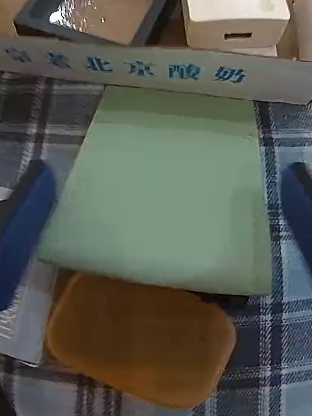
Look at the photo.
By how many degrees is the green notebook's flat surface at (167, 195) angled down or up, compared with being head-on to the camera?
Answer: 39 deg up
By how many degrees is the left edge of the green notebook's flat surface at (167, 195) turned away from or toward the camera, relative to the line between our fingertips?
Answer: 3 deg toward the camera
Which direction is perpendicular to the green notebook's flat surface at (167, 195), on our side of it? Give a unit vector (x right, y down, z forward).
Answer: [0.04, -0.60, -0.80]
